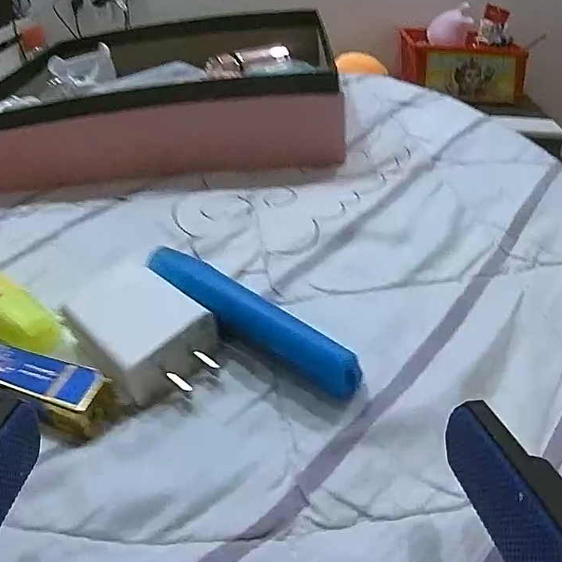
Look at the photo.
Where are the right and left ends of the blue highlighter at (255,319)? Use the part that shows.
(358,387) and (153,250)
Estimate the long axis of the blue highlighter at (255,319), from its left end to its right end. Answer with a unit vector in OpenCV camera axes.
x=0.75, y=0.44, z=-0.49
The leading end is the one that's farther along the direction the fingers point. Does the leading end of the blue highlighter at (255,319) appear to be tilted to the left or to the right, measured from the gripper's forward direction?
left
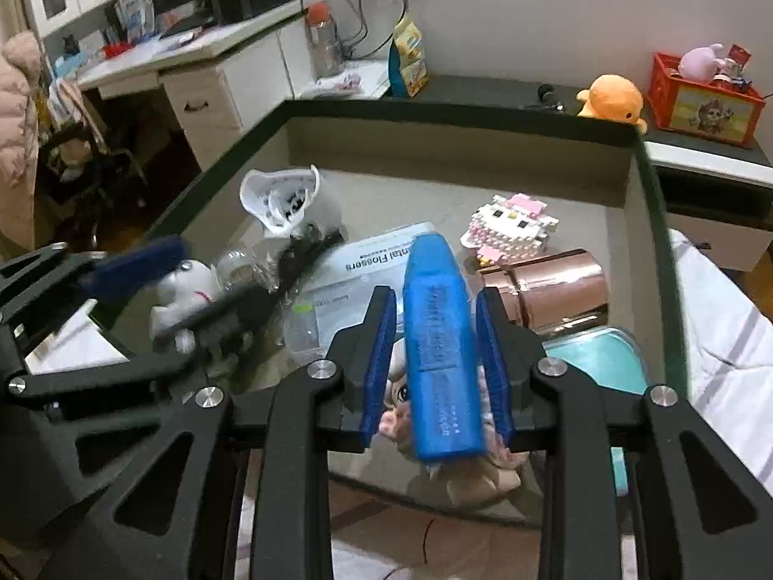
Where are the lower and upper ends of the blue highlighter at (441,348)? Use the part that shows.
(452,463) and (430,232)
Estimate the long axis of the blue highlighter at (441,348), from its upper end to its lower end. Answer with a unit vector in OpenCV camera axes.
x=-0.04, y=0.70, z=-0.71
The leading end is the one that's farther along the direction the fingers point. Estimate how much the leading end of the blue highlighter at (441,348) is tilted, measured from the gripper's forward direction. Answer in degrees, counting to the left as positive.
3
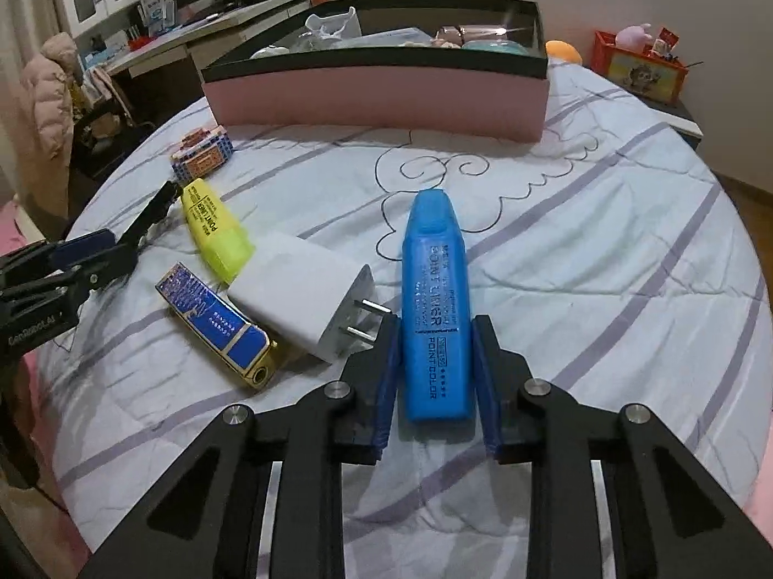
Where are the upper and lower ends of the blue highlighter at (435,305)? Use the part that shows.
(430,189) and (440,420)
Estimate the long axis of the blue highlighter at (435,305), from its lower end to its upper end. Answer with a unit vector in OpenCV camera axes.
x=0.03, y=-0.91, z=0.42
